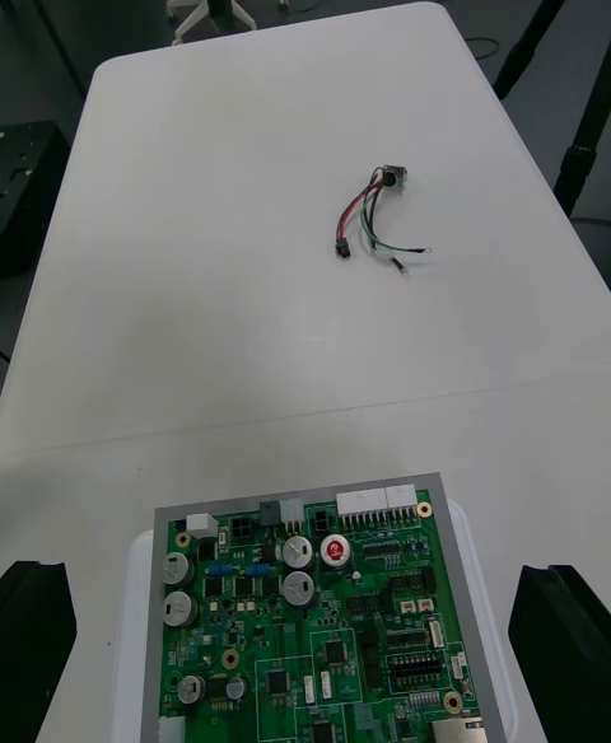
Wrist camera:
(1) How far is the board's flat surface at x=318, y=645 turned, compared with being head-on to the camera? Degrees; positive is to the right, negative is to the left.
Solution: -5
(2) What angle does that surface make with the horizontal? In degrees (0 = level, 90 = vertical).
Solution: 4°
